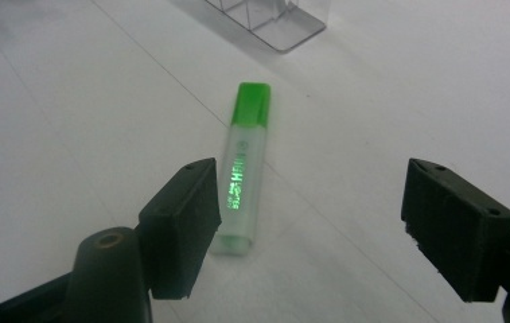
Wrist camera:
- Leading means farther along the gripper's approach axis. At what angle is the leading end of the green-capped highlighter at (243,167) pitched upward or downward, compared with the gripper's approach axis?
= 41° up
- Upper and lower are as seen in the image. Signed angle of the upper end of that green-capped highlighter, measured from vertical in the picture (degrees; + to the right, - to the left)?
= 8
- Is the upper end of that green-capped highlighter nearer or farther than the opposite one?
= Farther
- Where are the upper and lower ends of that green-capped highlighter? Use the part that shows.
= (254,82) and (232,254)
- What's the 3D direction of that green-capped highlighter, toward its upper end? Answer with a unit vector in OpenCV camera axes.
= (0.09, -0.85, 0.51)
